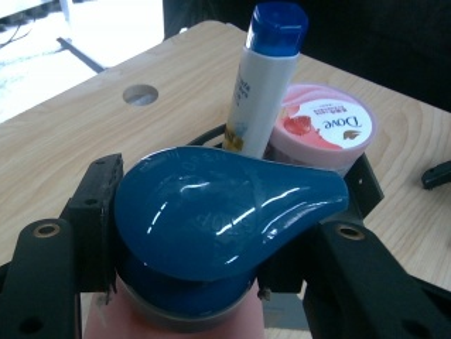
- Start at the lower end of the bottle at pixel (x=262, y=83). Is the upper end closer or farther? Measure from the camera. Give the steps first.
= Ends: upper (x=285, y=2); lower (x=242, y=154)
Axis, lower to upper (right, down, forward): (0.16, -0.67, -0.73)
Result: closer
